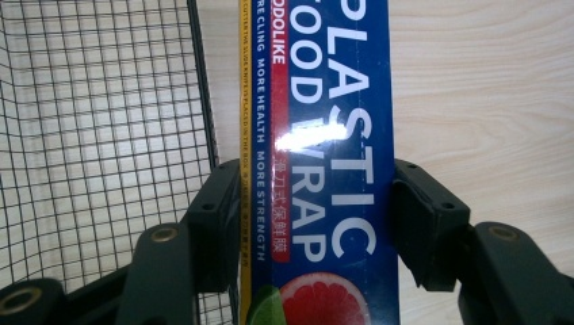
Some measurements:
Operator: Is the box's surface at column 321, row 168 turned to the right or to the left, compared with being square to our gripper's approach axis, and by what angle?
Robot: 14 degrees to the right
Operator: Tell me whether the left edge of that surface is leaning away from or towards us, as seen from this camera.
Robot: Towards us
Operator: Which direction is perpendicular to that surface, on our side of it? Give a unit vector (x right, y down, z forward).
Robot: [0.22, -0.12, -0.97]
